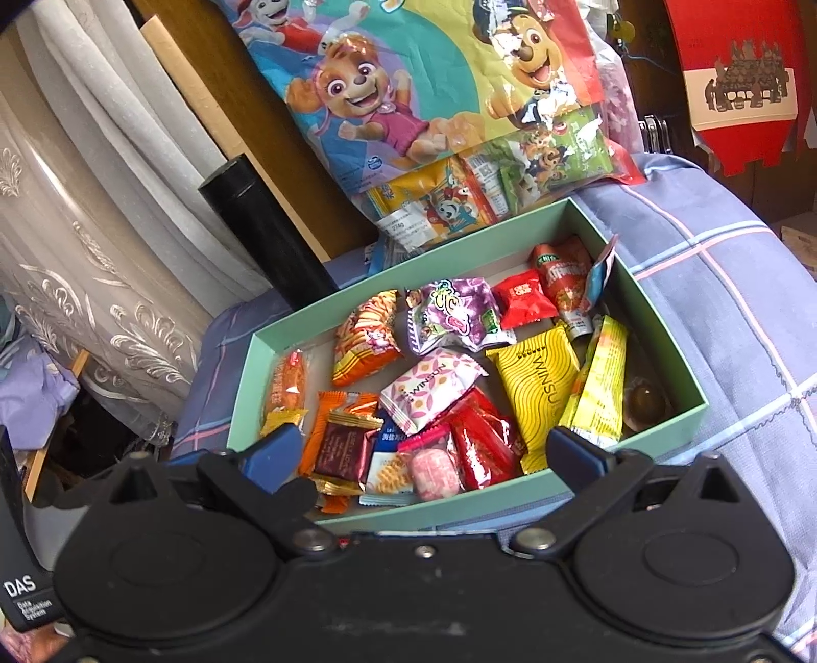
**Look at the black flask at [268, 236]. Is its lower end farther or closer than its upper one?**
farther

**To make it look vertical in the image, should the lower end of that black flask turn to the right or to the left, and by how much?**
turn it 37 deg to the left

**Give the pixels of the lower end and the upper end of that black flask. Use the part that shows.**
[320, 303] and [219, 167]

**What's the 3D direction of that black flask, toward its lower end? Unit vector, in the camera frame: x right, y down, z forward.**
[0.40, 0.63, 0.66]

